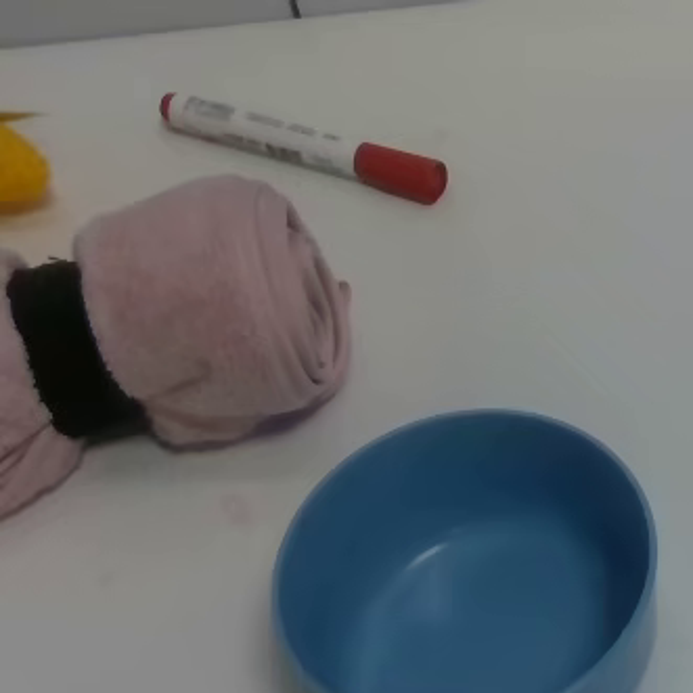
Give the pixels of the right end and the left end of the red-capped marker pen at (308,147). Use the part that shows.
(446,185) and (159,106)

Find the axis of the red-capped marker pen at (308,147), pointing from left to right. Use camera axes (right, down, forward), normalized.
(0.80, 0.25, -0.54)

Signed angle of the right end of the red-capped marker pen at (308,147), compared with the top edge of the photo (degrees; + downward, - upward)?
15

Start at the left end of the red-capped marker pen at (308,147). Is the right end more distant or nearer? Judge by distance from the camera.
Nearer

